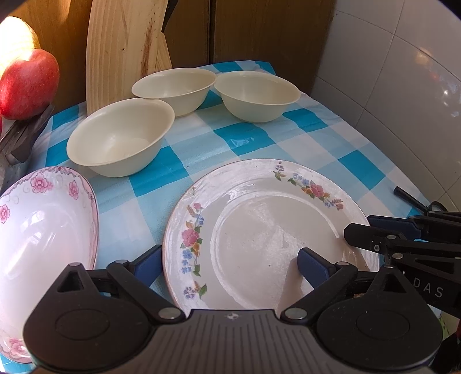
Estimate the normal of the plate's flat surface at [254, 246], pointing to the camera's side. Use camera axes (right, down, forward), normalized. [0.10, -0.55, -0.83]
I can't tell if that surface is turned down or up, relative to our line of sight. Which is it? up
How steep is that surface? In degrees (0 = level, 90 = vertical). 6 degrees
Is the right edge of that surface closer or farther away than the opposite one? farther away
